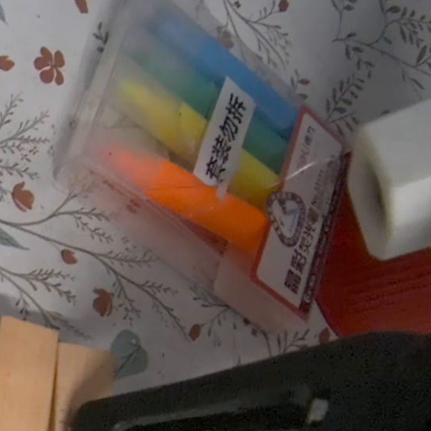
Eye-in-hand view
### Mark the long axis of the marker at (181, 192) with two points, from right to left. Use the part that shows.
(267, 240) and (103, 149)

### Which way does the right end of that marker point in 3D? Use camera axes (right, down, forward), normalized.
(0.60, 0.41, 0.68)

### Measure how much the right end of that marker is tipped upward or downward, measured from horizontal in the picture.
29 deg downward

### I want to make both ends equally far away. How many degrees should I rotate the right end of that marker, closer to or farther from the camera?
turn it 41 deg closer to the camera

